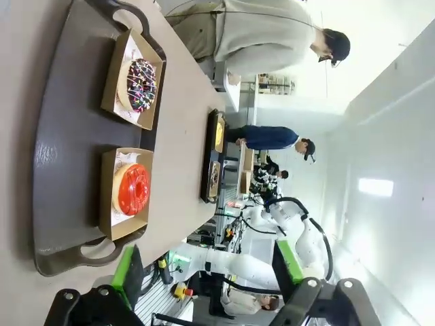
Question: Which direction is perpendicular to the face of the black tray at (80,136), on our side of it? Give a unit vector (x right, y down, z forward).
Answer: [0.97, 0.09, -0.22]

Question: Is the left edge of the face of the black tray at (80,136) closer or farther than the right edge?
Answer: Closer.

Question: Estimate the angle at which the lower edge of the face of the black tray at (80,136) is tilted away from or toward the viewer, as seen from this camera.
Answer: 3 degrees away.

